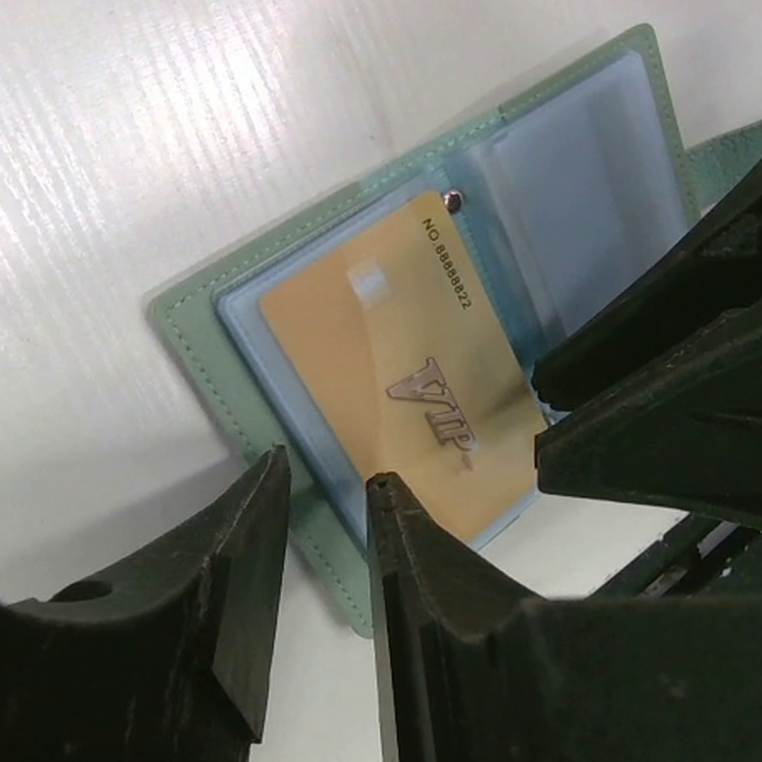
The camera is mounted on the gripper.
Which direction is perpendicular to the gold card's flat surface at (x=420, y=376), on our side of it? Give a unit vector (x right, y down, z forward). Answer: (0.48, 0.09, -0.87)
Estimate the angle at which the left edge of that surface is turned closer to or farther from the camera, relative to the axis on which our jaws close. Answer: Closer by 26°.
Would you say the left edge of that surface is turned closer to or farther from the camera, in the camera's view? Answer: Closer.
